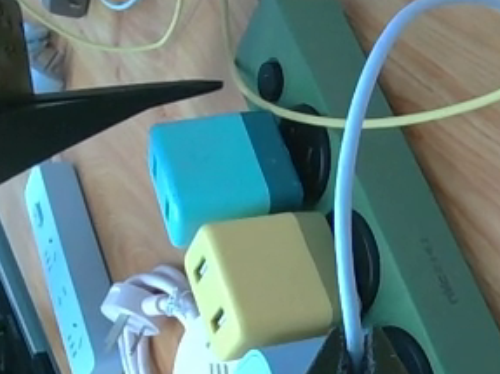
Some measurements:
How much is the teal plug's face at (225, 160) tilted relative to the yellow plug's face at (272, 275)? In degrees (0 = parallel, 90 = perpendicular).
4°

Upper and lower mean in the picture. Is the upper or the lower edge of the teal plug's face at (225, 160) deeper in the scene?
upper

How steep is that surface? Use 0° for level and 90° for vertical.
69°

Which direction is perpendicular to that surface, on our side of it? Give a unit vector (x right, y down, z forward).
[0.12, -0.55, -0.83]

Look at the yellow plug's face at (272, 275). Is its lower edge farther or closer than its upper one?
closer

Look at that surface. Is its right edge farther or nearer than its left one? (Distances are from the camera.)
farther

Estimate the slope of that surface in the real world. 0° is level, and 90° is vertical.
74°

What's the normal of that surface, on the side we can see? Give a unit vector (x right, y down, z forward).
[0.19, -0.56, -0.80]

